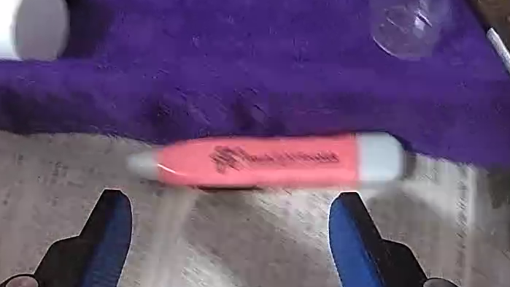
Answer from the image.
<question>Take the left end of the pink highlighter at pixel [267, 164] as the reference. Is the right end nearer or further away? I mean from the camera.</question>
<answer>nearer</answer>
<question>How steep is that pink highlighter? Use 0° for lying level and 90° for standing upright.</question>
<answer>2 degrees</answer>
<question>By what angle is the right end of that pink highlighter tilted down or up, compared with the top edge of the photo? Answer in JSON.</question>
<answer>{"direction": "up", "degrees": 1}</answer>
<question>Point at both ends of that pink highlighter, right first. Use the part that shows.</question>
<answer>[405, 158] and [128, 164]</answer>
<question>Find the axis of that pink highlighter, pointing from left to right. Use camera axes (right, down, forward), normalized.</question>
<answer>(0.98, -0.02, -0.18)</answer>
